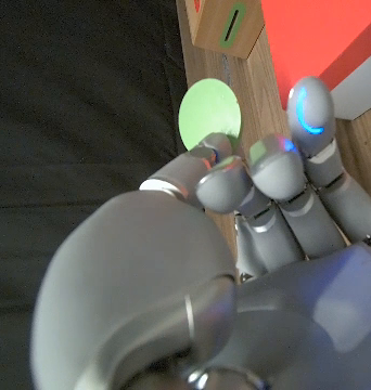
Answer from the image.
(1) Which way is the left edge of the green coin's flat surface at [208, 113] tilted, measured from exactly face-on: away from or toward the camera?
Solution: Away from the camera.
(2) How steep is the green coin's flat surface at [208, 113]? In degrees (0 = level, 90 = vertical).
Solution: 47 degrees.
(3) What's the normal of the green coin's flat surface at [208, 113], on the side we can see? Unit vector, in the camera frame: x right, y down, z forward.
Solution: (-0.50, 0.01, -0.86)
